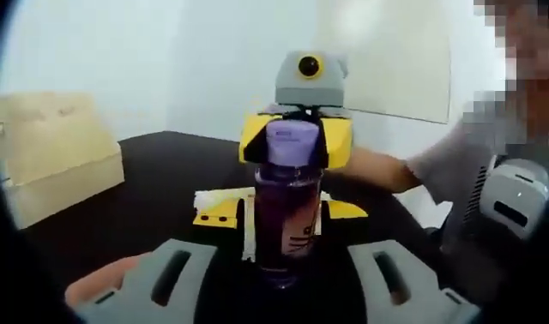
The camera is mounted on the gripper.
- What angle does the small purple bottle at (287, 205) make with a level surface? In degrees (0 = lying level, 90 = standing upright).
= 84 deg
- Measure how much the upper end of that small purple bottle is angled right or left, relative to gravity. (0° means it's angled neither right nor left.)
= Left by 3 deg
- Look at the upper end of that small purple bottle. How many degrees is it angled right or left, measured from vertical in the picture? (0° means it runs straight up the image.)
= Right by 6 deg
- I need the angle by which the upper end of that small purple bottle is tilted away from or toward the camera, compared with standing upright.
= Away from the camera by 6 deg
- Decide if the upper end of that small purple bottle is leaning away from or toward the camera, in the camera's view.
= Toward the camera
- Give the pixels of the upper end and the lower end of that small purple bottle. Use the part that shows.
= (294, 120) and (277, 288)
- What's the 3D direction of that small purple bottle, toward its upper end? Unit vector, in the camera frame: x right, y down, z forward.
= [0.07, -0.97, -0.24]
